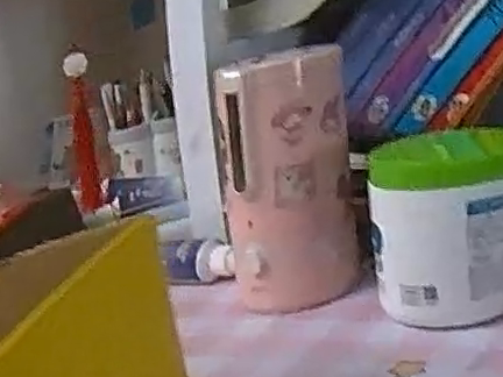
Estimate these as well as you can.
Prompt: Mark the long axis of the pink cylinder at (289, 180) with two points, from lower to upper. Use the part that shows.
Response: (303, 310) and (283, 50)

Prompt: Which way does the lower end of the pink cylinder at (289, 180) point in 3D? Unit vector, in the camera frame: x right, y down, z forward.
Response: x=0.16, y=0.97, z=0.19

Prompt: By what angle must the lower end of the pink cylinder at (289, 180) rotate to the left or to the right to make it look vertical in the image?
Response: Turn it left by 4 degrees.

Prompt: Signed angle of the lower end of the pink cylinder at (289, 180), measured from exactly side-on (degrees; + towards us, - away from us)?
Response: -12

